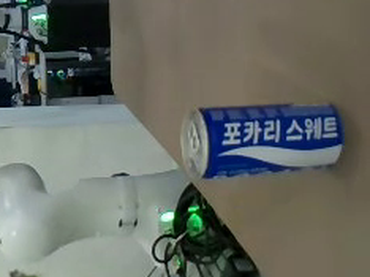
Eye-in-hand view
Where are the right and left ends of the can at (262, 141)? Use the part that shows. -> (342, 135) and (182, 146)
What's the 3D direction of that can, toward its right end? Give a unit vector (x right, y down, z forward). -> (0.94, -0.06, 0.34)
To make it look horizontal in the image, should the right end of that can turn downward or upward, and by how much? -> Turn it downward by 4 deg.
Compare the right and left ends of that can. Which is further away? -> The right end.
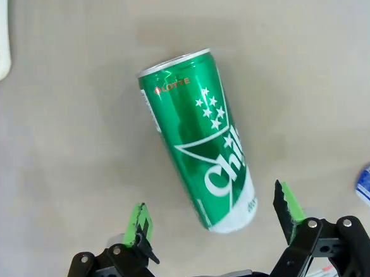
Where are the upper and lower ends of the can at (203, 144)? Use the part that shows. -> (169, 59) and (237, 229)
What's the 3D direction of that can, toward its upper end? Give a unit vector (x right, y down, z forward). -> (-0.37, -0.88, -0.30)
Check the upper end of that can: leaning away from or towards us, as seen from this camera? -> Towards us.
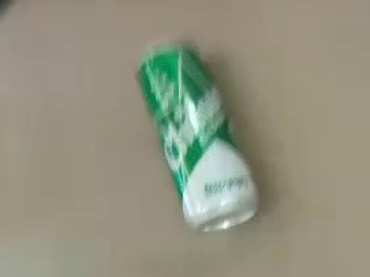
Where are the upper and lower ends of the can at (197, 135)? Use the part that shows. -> (162, 45) and (229, 227)
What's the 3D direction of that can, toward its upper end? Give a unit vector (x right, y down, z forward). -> (-0.30, -0.87, 0.40)
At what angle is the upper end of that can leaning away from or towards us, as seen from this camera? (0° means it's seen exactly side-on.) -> Away from us by 25 deg.
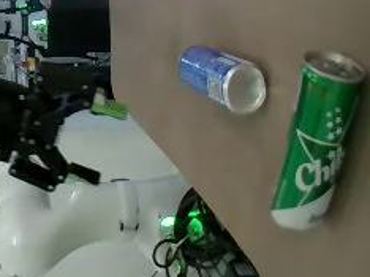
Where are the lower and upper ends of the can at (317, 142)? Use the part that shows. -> (294, 230) and (334, 52)
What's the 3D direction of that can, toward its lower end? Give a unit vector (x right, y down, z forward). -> (-0.14, 0.91, 0.39)
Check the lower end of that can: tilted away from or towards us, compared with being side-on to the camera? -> Away from us.
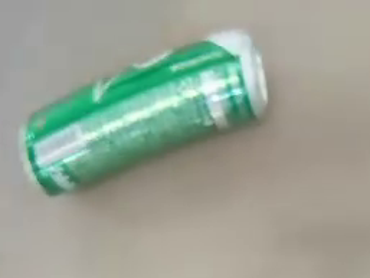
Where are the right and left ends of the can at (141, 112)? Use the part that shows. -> (263, 70) and (24, 168)
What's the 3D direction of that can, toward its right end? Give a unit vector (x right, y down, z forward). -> (0.93, -0.30, -0.23)
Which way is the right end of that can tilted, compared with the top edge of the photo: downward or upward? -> Upward.
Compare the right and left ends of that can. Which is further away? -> The left end.
